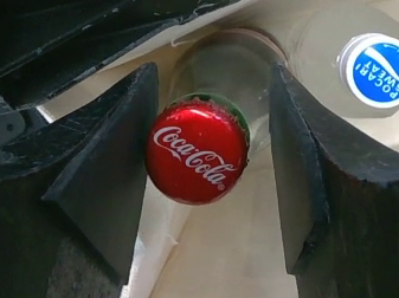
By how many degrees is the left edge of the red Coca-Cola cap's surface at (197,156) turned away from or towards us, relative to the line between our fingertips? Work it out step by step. Normal (right, down, forward): x=-0.10, y=0.26, z=-0.96
Line between the fingertips: x=1.00, y=0.01, z=-0.07
Result: 1° away
